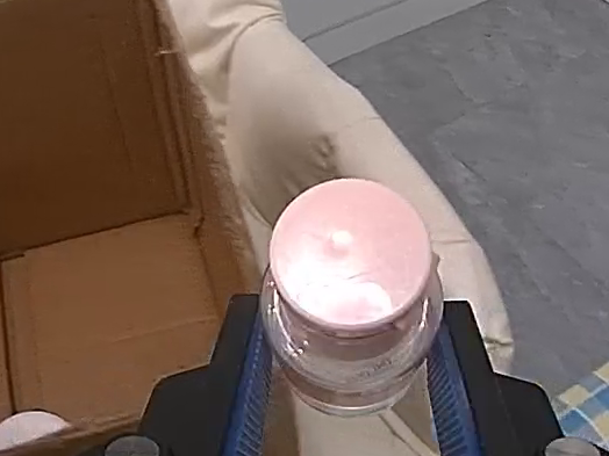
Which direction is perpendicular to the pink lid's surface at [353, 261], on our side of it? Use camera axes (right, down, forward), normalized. x=-0.10, y=-0.29, z=-0.95
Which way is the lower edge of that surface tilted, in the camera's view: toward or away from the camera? Toward.
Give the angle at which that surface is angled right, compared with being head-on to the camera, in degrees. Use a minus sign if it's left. -2
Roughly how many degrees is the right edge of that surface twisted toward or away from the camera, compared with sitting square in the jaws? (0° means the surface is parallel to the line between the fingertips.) Toward by 3°.
